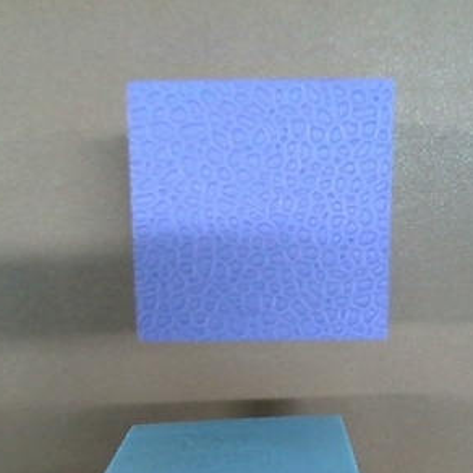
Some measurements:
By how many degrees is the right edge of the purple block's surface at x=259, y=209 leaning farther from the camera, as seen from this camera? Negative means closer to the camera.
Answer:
-1
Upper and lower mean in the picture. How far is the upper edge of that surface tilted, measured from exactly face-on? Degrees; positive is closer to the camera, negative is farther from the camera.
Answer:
0
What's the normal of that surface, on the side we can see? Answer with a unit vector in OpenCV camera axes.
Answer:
x=-0.06, y=0.04, z=-1.00
